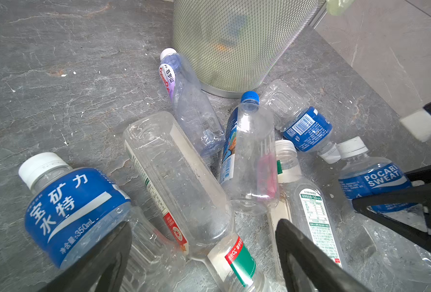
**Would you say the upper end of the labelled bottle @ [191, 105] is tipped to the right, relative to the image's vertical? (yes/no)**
No.

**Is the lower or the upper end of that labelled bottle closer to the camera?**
Lower.

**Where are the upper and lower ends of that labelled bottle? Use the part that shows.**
[164, 49] and [215, 153]

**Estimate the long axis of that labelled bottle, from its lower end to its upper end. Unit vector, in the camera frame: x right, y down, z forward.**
[-0.46, -0.84, 0.29]

